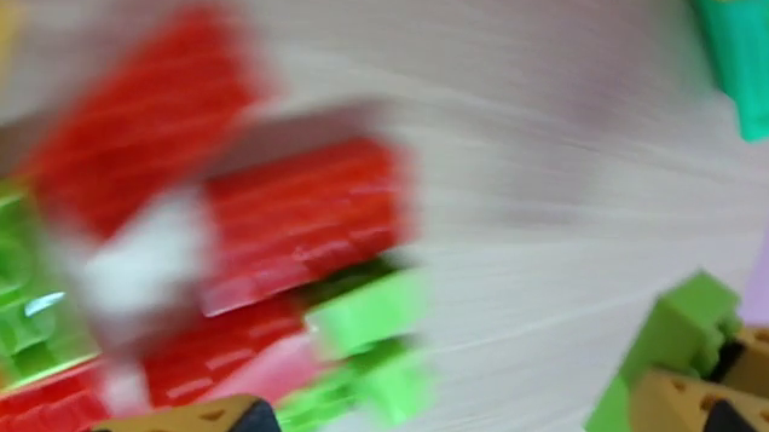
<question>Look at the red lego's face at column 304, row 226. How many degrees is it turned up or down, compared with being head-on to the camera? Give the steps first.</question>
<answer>Normal (right, down, forward): (0.47, 0.29, -0.83)
Result: 19° down</answer>
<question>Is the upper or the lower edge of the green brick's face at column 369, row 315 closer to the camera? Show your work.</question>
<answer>Normal (right, down, forward): (0.49, 0.32, -0.81)
Result: The upper edge</answer>
